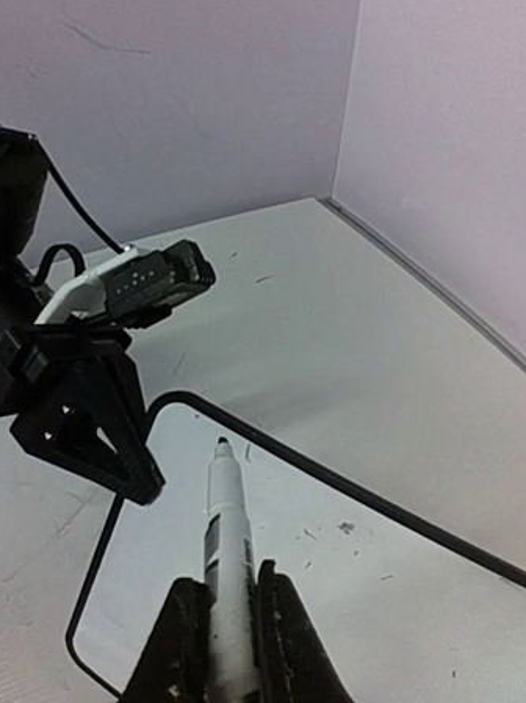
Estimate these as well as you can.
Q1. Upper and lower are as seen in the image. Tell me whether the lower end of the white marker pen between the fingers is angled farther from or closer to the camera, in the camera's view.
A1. closer

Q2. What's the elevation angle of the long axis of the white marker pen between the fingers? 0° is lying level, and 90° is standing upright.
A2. 23°

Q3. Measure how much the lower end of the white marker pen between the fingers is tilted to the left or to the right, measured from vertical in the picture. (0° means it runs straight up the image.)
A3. 1° right

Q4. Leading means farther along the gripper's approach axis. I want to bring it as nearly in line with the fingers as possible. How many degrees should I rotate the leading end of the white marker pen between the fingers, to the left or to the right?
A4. 0°

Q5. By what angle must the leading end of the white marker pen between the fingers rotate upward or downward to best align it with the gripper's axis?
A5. turn it 7° up

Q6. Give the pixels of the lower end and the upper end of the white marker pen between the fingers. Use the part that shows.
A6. 234,702 and 228,439

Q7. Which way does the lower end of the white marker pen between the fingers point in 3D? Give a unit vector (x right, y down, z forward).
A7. (0.07, 0.36, -0.93)

